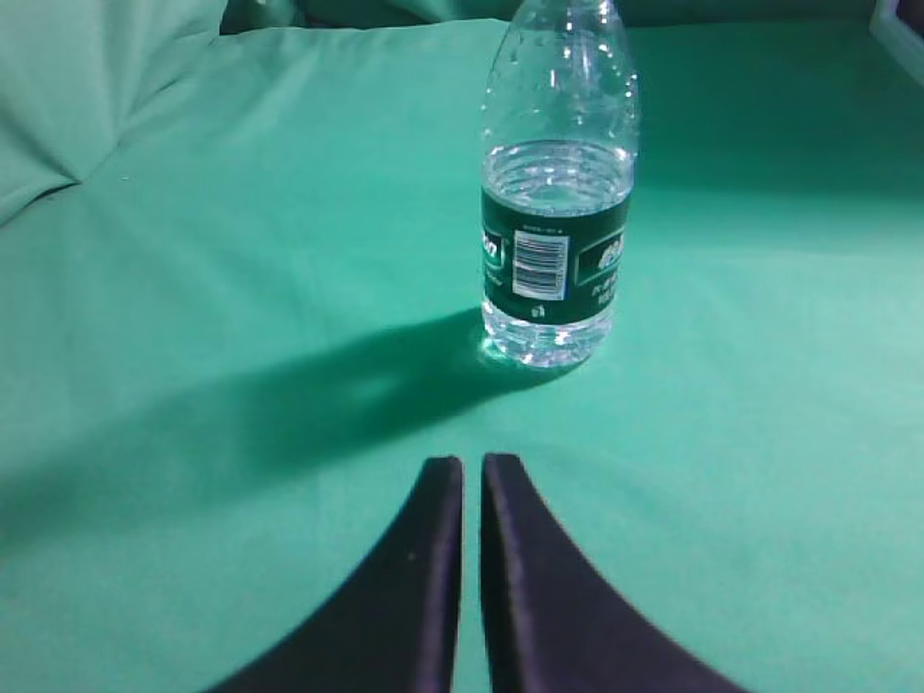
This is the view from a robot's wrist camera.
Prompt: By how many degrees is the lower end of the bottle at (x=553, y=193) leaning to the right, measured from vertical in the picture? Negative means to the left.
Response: -2

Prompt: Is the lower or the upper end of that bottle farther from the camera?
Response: The lower end.

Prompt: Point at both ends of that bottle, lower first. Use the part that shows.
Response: (x=546, y=367) and (x=562, y=0)

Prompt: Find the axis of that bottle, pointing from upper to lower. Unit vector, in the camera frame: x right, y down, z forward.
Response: [0.03, 0.81, 0.58]

